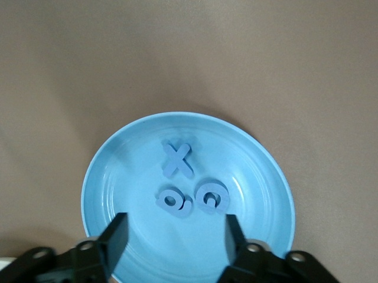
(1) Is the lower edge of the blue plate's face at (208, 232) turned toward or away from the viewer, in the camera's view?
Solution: away from the viewer
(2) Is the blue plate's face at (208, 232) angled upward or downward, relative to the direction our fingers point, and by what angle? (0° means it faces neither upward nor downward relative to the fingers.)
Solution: 6° downward
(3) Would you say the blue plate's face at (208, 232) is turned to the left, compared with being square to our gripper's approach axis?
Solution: yes
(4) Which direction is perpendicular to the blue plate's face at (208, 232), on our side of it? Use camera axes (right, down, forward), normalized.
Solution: x=-0.17, y=0.19, z=-0.97
